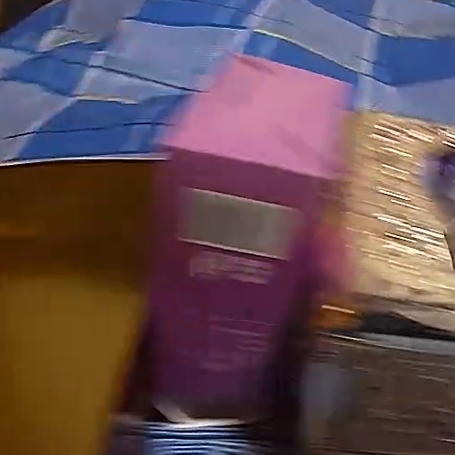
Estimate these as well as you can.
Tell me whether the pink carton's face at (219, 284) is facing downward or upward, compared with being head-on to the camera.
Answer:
downward
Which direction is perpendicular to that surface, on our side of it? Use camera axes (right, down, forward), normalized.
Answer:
(-0.19, 0.53, -0.83)
